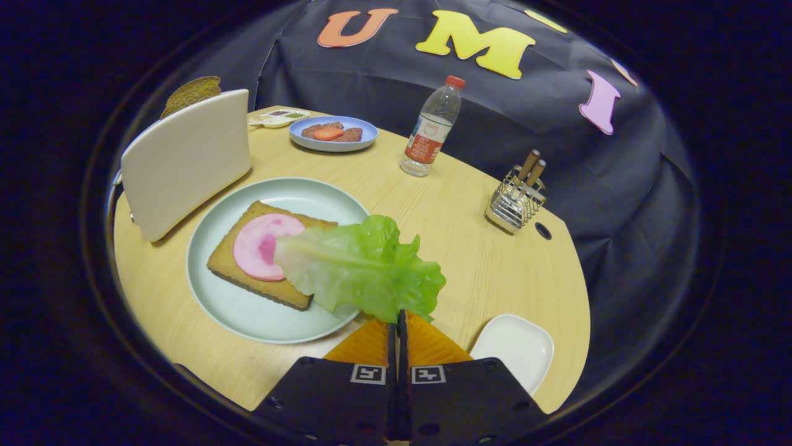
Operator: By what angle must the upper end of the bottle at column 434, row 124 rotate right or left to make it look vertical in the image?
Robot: Turn it left by 24 degrees
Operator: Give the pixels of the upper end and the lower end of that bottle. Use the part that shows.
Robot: column 456, row 77 and column 412, row 174
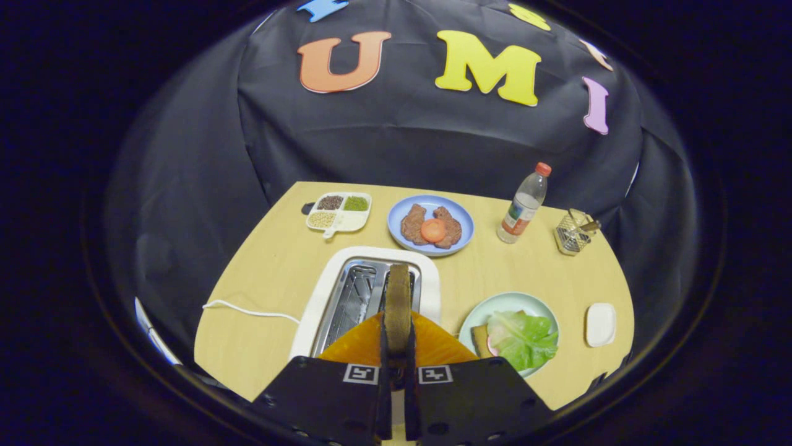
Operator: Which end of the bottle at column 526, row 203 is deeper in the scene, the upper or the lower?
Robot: The lower end
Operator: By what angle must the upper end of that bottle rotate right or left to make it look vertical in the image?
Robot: Turn it left by 27 degrees
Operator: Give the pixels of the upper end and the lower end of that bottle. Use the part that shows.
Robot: column 543, row 163 and column 504, row 241
